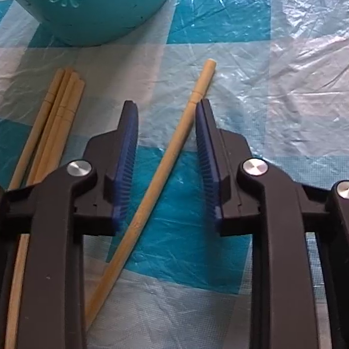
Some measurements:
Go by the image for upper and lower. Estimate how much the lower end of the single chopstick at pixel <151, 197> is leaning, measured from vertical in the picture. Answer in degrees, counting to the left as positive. 26
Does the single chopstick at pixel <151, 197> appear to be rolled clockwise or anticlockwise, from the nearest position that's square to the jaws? clockwise
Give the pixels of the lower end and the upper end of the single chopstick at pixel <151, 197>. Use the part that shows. <83, 325> and <212, 59>
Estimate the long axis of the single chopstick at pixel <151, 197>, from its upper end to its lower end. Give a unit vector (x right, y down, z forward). [-0.40, 0.91, -0.10]
